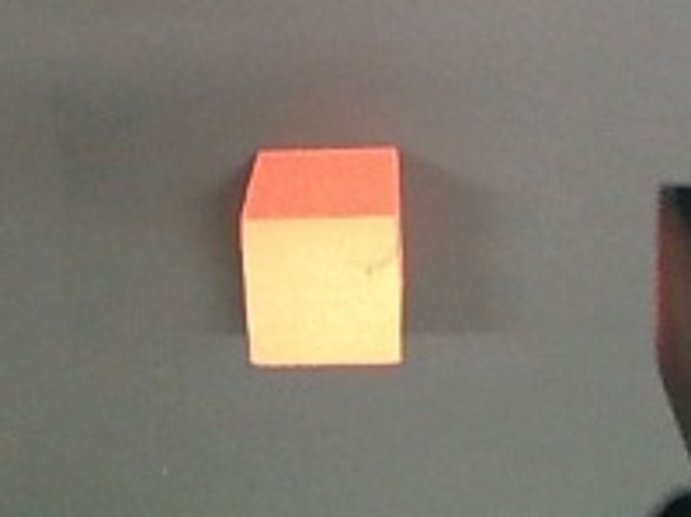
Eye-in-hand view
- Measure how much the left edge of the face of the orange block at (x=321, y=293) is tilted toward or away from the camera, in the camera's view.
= Away from the camera by 3 deg.
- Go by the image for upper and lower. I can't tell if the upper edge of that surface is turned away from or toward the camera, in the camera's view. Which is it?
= Toward the camera.
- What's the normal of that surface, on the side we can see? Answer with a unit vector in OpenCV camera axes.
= [-0.03, 0.45, -0.89]
